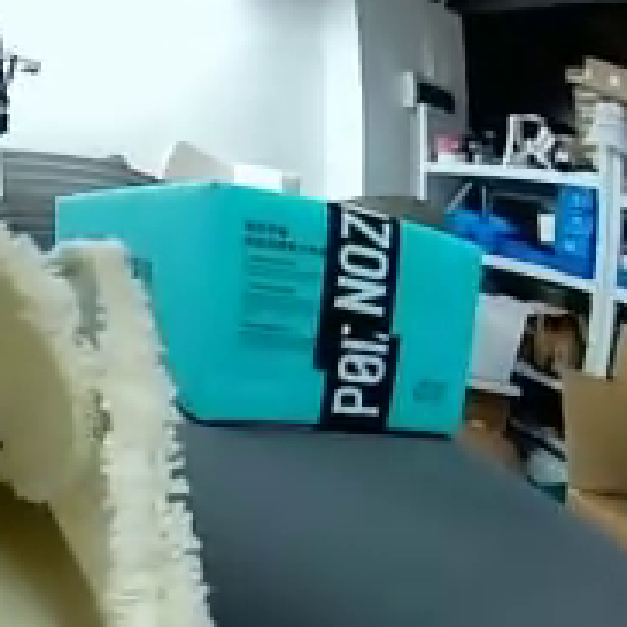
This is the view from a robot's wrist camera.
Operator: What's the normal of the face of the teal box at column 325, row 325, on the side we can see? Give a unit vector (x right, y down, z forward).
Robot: x=0.56, y=0.15, z=-0.81
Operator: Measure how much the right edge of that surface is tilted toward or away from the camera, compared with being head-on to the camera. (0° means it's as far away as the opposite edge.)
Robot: 35 degrees away from the camera
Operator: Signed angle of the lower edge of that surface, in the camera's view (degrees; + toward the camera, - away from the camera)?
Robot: -12
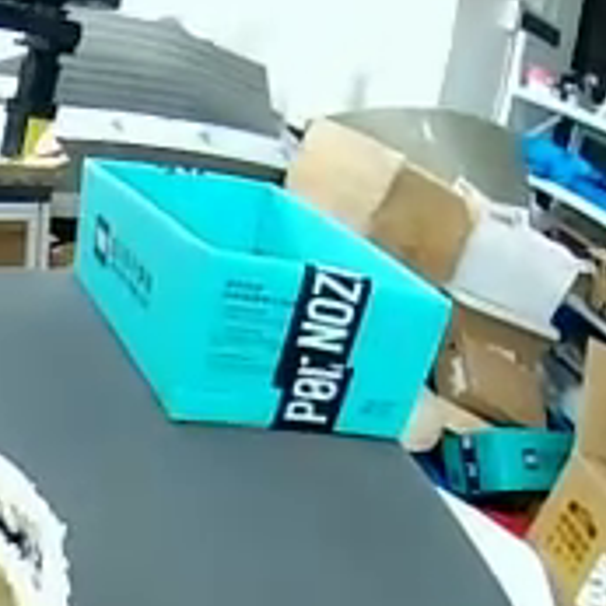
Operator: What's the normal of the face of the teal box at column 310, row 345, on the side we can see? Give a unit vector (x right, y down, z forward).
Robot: x=0.44, y=0.38, z=-0.81
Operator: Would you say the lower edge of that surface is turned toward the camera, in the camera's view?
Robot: No
